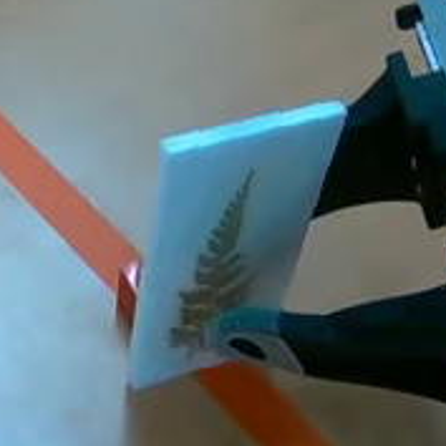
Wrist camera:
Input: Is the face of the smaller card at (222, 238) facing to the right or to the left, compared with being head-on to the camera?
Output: right
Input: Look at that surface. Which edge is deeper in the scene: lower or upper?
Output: lower
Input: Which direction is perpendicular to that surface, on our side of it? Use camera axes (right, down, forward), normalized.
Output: (0.44, 0.69, -0.58)
